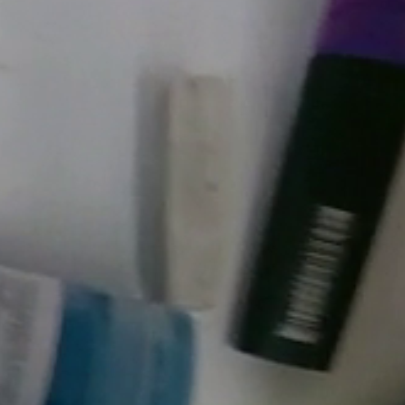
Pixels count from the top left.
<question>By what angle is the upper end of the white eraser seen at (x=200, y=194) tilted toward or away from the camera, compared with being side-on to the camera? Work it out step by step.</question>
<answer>Ends: upper (x=204, y=75); lower (x=195, y=308)
Axis, lower to upper (right, down, forward): (0.00, -0.98, 0.19)
Result: Away by 11 degrees.</answer>
